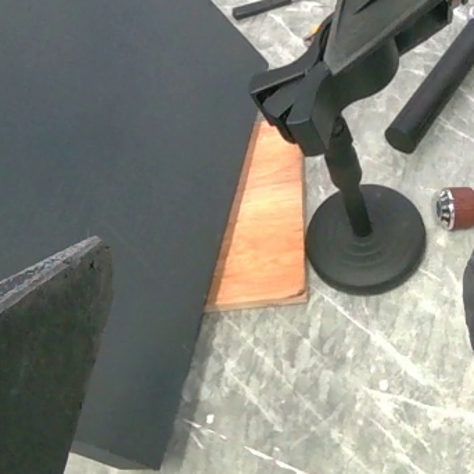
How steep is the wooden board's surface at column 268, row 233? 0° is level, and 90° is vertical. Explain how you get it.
Normal (right, down, forward): [-0.23, -0.55, -0.81]
Up: [-0.25, -0.55, -0.80]
Result: 1 degree.

